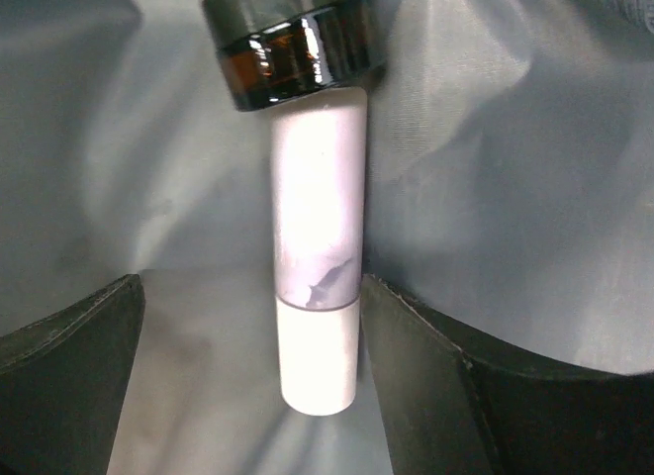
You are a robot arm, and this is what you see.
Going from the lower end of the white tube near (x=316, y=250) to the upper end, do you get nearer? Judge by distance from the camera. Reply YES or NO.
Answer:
YES
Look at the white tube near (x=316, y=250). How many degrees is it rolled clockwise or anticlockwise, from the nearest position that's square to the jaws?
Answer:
3 deg anticlockwise
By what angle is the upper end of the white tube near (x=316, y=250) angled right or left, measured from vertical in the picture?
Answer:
0 deg
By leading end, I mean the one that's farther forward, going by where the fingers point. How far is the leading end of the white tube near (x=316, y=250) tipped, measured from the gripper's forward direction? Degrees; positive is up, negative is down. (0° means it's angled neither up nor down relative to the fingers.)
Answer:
61
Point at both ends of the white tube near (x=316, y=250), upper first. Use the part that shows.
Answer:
(x=316, y=89) and (x=315, y=415)
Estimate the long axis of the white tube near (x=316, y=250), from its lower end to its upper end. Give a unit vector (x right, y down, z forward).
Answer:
(0.01, -0.93, -0.37)
